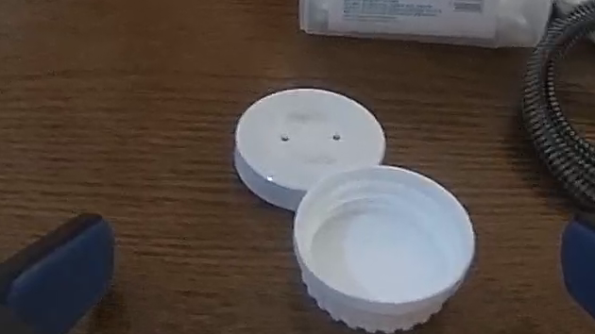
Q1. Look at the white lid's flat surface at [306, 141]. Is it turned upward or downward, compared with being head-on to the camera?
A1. up

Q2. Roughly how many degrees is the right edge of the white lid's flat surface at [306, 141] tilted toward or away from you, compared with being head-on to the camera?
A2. away by 7°

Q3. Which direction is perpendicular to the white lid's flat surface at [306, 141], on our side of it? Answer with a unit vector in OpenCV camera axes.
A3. (0.08, -0.67, -0.74)

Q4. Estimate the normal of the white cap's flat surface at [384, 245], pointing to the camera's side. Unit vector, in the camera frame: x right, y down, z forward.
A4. (0.04, -0.67, -0.74)

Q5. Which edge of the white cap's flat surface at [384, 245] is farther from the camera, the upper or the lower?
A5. upper

